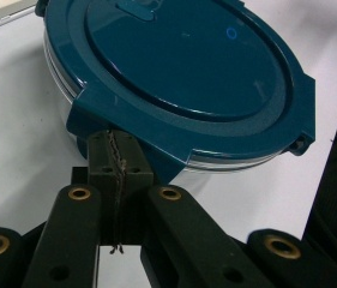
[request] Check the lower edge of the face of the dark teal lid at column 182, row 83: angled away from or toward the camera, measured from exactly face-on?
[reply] Toward
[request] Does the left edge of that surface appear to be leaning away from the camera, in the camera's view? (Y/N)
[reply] N
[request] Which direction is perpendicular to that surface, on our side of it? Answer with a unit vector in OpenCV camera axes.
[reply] [0.45, -0.47, -0.76]
